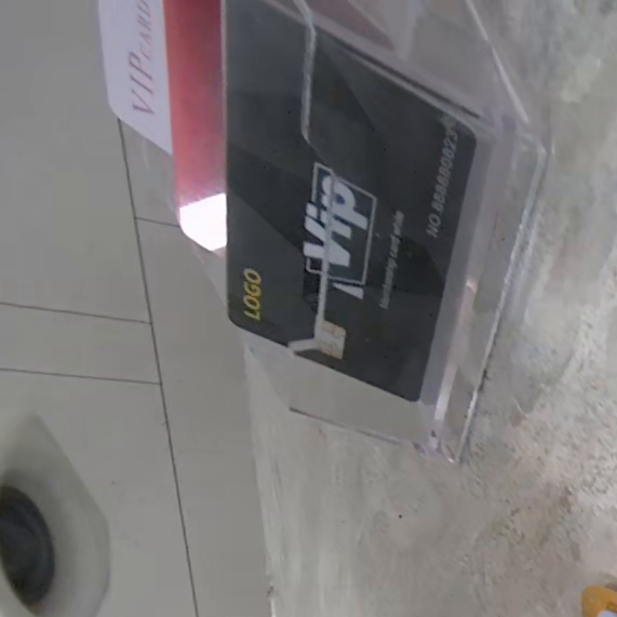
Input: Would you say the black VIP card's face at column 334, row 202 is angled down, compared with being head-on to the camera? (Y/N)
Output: Y
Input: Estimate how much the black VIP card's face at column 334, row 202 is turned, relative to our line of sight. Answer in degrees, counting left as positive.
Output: 21
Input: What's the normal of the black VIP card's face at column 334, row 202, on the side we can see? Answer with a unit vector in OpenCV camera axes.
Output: [-0.33, 0.55, -0.77]
